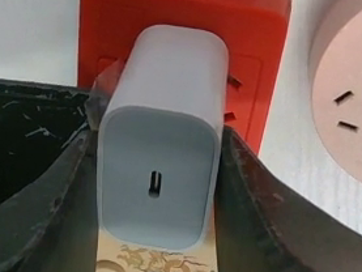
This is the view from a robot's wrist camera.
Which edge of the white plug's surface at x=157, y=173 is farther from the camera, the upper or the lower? lower
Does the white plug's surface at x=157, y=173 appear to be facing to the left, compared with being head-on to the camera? yep
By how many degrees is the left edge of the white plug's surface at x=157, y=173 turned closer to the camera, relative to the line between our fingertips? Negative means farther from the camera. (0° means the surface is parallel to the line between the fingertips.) -9
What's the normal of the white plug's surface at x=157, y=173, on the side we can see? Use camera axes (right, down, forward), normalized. [-0.13, 0.50, -0.85]
